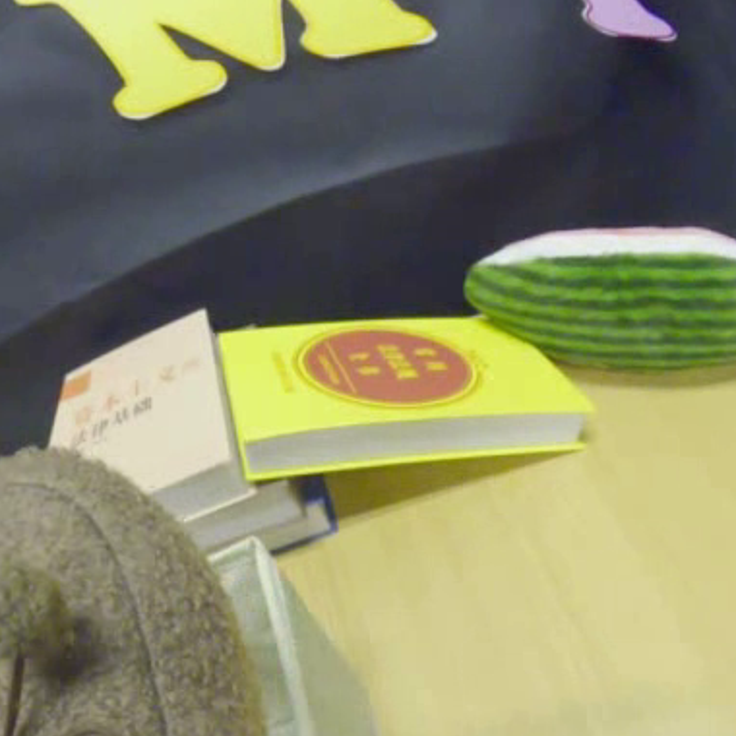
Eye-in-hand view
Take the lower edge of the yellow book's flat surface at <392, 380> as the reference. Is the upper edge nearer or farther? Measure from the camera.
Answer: farther
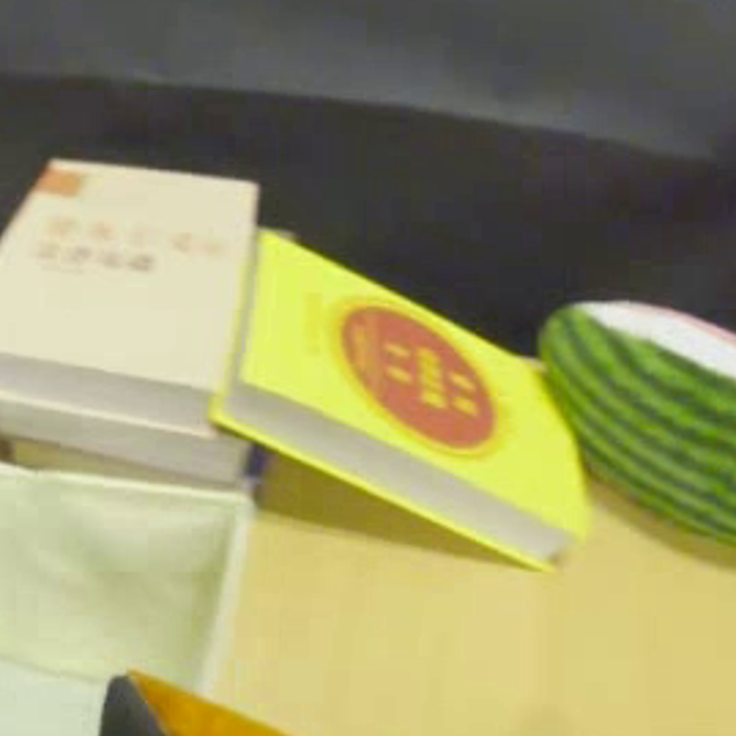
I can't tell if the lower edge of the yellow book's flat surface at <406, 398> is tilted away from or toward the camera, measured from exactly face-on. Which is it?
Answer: toward
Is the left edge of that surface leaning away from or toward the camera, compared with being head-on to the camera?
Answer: toward
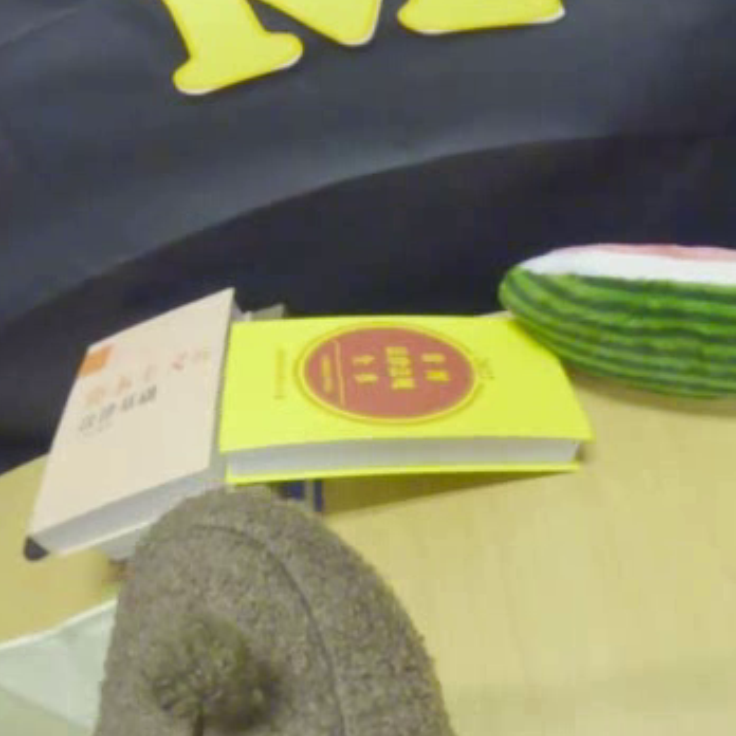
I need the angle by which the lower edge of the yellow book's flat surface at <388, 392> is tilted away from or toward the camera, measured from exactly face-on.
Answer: 51 degrees toward
